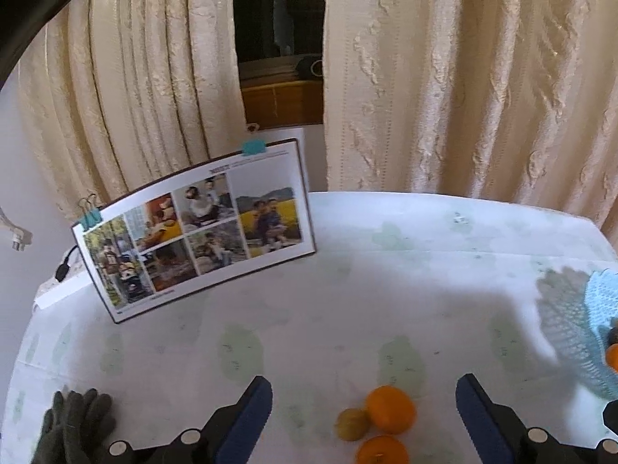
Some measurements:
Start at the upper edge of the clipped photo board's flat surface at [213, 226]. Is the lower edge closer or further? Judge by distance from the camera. Further
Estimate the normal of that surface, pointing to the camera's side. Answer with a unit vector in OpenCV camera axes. (0.25, 0.29, -0.92)
